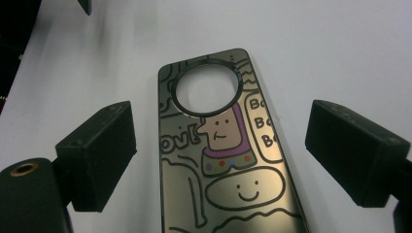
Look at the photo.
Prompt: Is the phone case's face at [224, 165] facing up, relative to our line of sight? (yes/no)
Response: Yes

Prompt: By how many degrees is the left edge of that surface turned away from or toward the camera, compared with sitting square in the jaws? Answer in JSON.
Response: {"direction": "away", "degrees": 10}

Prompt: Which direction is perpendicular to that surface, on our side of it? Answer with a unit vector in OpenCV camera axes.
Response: [-0.16, -0.49, -0.86]

